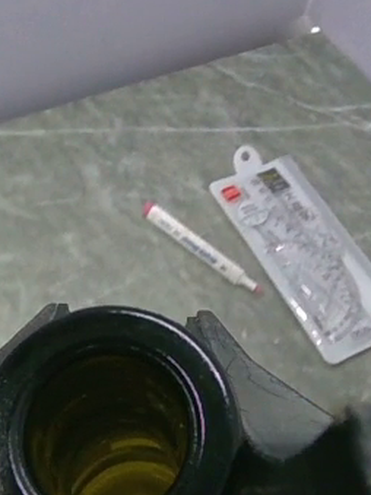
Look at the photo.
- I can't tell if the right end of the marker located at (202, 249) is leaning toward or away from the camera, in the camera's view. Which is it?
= Toward.
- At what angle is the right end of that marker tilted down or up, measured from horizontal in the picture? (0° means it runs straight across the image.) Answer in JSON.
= {"direction": "down", "degrees": 37}
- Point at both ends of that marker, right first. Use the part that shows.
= (260, 293) and (144, 206)
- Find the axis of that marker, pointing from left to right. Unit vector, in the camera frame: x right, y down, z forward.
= x=0.77, y=0.59, z=-0.24
